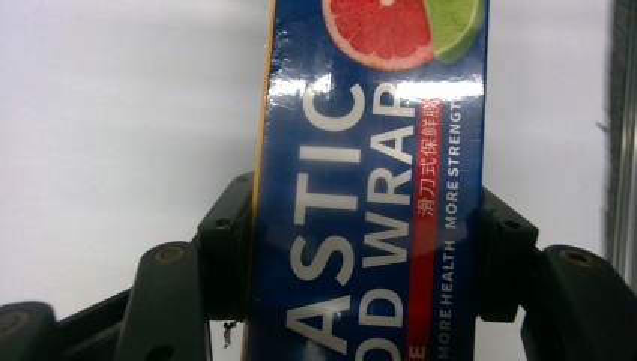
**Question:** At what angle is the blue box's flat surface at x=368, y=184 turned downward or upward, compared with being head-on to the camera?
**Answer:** 3 degrees up

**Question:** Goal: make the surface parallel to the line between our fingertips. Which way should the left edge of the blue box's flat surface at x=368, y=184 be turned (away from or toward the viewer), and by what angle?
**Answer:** turn it 4 degrees toward the viewer

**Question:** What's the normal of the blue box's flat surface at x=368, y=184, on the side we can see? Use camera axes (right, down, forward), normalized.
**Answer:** [-0.06, -0.07, -1.00]

